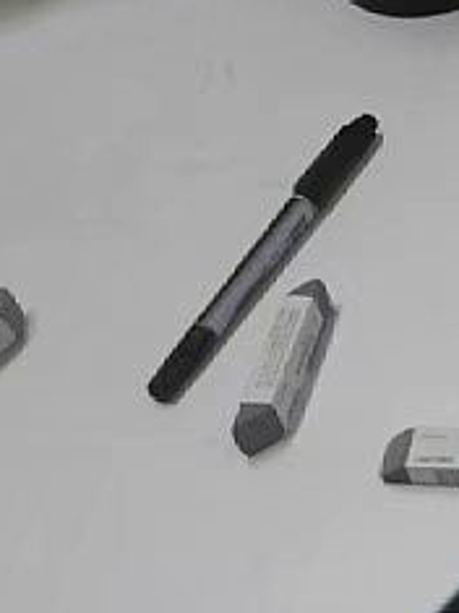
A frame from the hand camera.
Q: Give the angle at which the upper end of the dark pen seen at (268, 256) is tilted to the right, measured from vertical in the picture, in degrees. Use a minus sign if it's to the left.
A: 37
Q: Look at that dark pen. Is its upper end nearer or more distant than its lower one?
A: more distant
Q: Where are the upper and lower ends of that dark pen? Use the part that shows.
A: (373, 117) and (157, 400)
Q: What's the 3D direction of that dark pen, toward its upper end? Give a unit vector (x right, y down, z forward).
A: [0.51, -0.73, 0.45]
